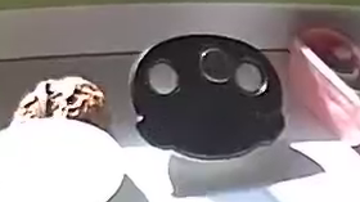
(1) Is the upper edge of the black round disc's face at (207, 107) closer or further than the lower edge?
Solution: further
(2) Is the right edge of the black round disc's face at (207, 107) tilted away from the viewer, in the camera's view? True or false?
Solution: true
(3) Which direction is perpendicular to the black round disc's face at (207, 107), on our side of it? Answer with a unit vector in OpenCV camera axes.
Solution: [0.19, -0.41, -0.89]
